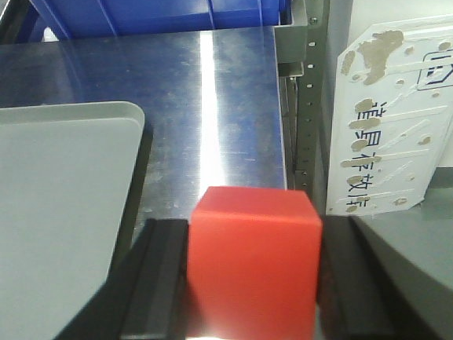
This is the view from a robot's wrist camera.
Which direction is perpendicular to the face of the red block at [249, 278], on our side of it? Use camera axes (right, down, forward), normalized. (-0.05, 0.20, -0.98)
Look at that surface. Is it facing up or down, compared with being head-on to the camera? down
